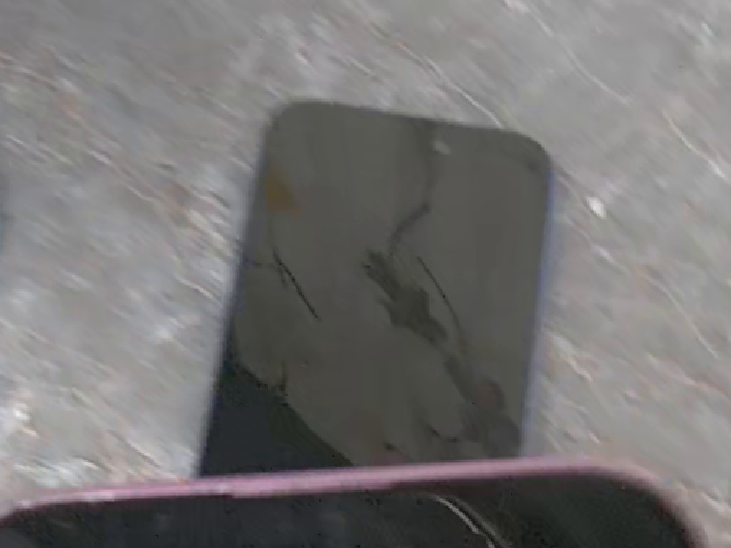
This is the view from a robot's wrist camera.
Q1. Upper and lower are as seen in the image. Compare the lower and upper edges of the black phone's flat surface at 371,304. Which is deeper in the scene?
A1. the upper edge

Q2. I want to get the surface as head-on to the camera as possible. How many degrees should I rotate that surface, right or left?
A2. turn it 4 deg left

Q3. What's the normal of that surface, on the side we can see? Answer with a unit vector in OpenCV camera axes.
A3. (0.04, -0.61, -0.79)

